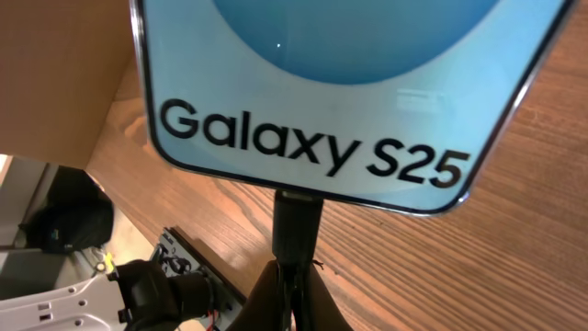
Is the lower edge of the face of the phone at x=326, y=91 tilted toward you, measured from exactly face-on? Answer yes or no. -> No.
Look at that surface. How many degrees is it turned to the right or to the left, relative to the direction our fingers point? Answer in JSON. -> {"direction": "left", "degrees": 9}
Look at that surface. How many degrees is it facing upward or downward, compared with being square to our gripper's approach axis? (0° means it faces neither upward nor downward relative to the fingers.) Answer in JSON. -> {"direction": "none", "degrees": 0}
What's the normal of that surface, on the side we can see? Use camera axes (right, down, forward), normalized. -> (-0.15, 0.41, -0.90)
